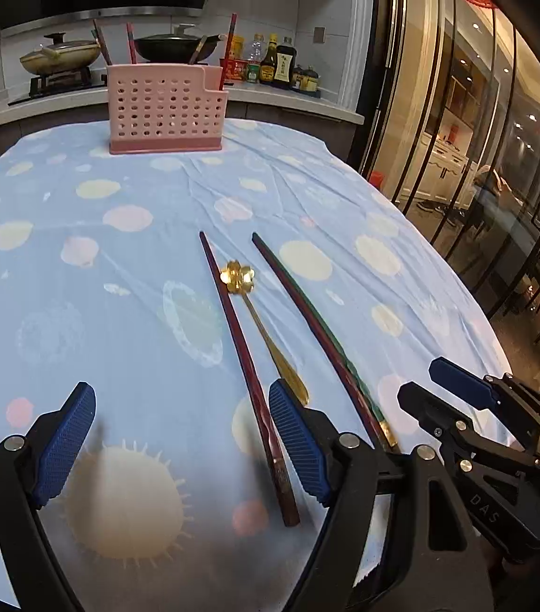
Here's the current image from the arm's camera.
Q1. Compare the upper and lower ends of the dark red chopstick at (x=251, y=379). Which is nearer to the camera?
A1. lower

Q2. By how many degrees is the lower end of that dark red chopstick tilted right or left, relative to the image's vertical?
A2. 17° right

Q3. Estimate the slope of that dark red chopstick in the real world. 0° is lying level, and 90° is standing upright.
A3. 0°

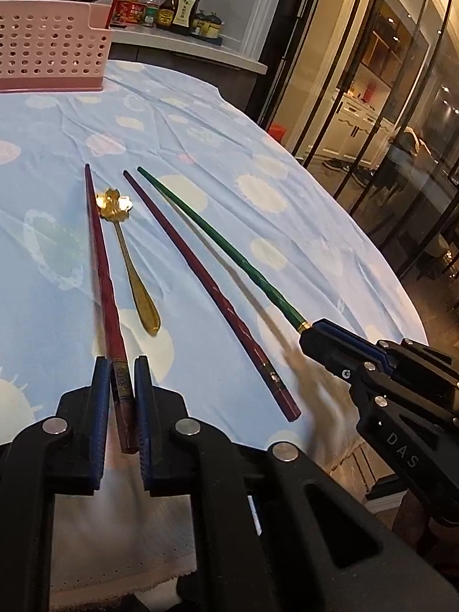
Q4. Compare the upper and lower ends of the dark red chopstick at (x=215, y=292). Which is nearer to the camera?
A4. lower

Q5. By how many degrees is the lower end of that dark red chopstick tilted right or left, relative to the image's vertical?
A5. 35° right

